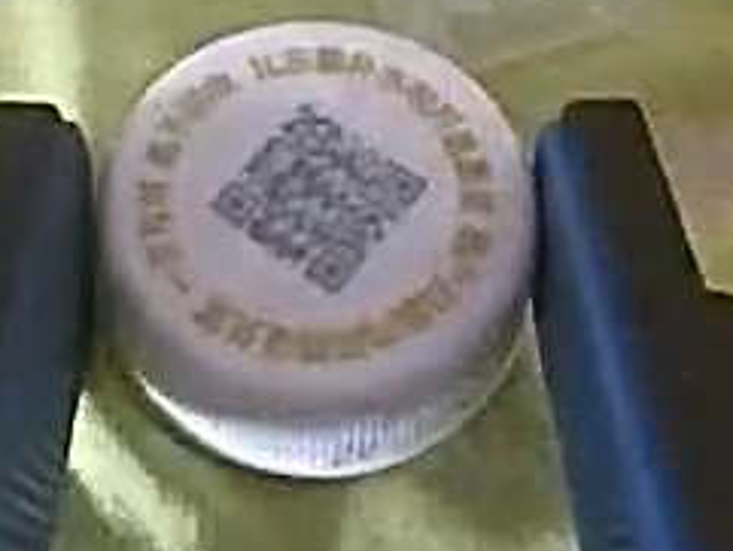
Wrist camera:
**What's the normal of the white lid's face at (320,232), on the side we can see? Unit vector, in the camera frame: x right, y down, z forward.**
[0.06, -0.29, -0.96]

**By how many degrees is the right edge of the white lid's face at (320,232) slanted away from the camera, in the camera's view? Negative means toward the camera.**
2

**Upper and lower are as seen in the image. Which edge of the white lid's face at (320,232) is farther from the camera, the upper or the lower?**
The upper edge

